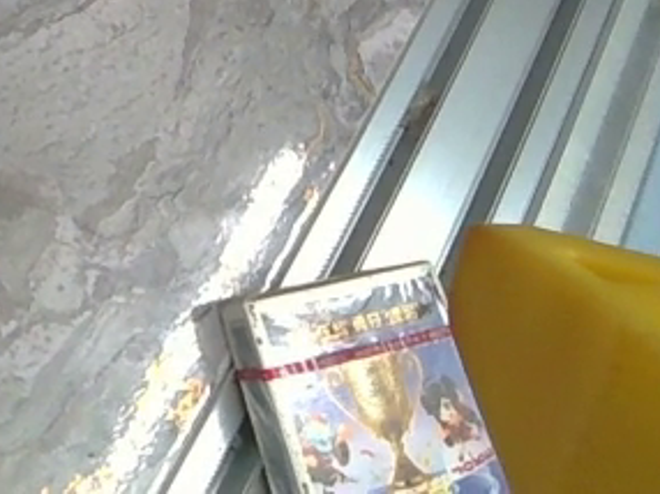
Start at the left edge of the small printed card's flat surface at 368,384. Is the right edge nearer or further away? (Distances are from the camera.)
Further away.
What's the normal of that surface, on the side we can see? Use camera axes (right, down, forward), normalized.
(0.46, -0.16, -0.87)
